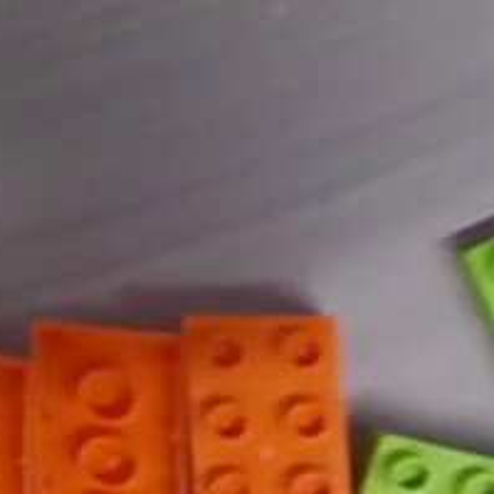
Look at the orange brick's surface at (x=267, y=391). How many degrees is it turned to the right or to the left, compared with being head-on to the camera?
5 degrees right
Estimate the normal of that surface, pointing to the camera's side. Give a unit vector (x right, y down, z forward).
(0.08, -0.03, -1.00)
